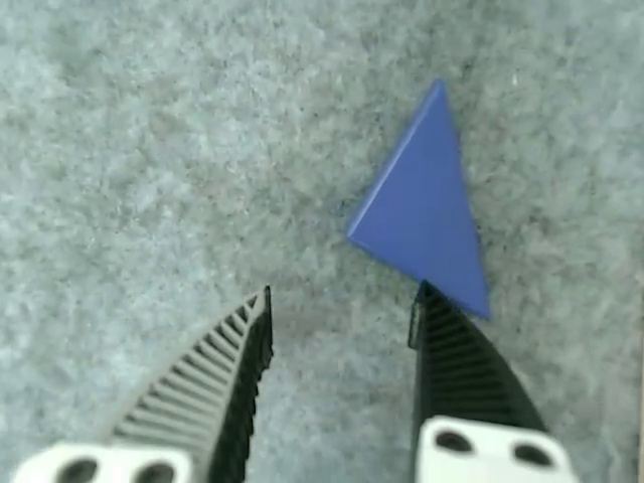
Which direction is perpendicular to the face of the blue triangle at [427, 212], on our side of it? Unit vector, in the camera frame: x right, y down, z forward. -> [0.06, 0.15, -0.99]
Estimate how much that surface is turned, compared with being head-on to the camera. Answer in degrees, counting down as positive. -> 6
